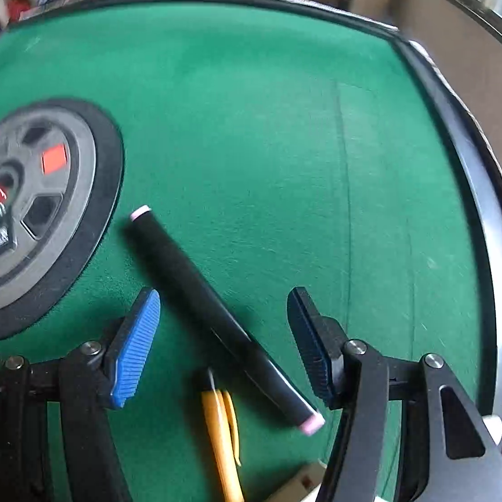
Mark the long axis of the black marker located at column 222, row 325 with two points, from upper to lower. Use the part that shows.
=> column 134, row 211 and column 319, row 428
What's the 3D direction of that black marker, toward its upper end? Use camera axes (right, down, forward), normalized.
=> (-0.66, -0.71, 0.24)
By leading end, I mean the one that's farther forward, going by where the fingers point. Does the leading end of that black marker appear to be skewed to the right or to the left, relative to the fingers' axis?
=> Left
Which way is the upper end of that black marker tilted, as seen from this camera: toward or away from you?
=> Away
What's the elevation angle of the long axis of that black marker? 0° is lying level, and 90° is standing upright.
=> 2°
